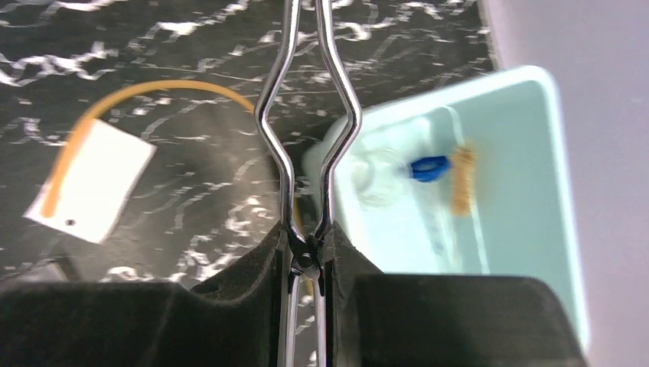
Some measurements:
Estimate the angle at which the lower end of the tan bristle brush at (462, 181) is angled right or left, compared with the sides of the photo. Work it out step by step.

Ends: lower (461, 216); upper (464, 145)
Result: 2 degrees left

